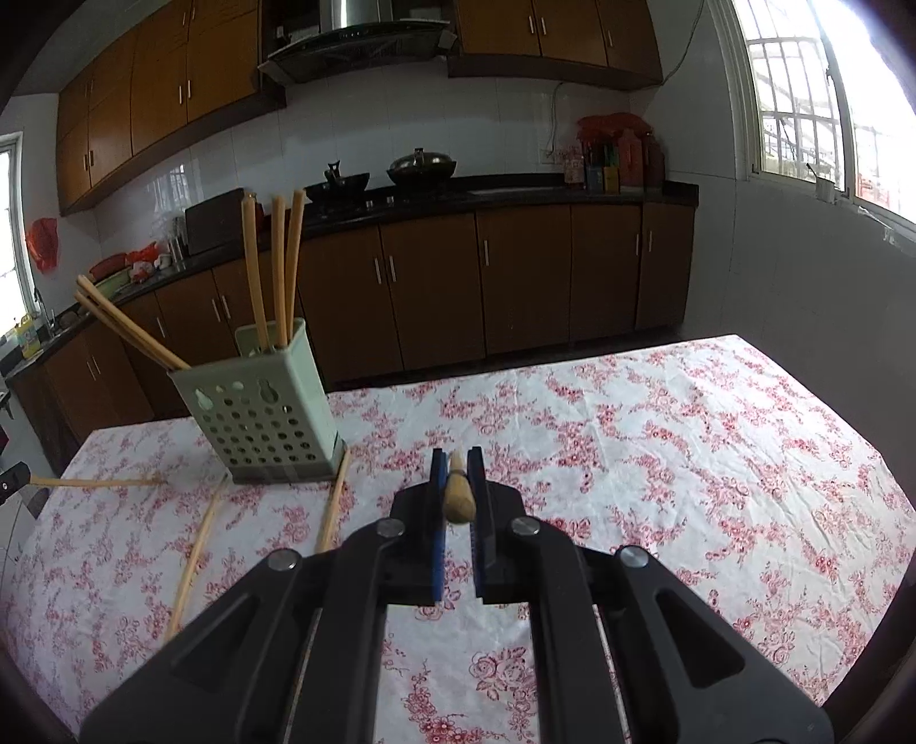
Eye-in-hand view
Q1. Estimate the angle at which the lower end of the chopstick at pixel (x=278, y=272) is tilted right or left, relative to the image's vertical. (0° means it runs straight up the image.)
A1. Right by 2 degrees.

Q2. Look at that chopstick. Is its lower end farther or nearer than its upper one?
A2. Farther.

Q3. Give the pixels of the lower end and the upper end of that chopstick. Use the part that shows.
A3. (x=283, y=348) and (x=279, y=195)

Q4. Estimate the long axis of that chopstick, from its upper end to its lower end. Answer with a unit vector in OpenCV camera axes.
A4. [-0.28, 0.65, 0.70]

